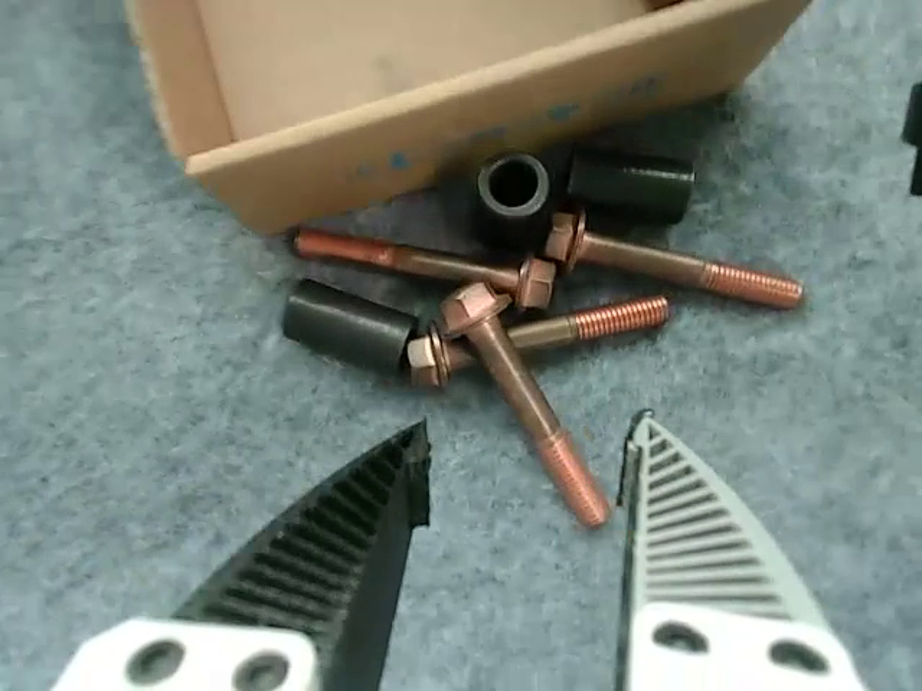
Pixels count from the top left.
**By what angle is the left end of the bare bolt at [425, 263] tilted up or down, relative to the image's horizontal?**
11 deg up.

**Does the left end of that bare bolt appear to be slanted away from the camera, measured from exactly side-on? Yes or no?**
Yes.

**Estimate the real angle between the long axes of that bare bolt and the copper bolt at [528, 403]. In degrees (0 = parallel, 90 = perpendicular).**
51 deg.

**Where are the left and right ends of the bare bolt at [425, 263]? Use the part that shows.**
[293, 238] and [552, 288]

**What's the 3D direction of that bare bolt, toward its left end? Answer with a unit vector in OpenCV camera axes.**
(-0.97, -0.20, 0.14)

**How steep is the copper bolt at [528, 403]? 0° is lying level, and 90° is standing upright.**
17 deg.

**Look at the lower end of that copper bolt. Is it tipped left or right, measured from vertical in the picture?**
Right.

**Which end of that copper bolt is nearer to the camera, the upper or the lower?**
The upper end.

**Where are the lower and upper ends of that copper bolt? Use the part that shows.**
[599, 525] and [460, 288]

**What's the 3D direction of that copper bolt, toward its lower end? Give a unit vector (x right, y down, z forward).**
(0.50, 0.84, 0.19)

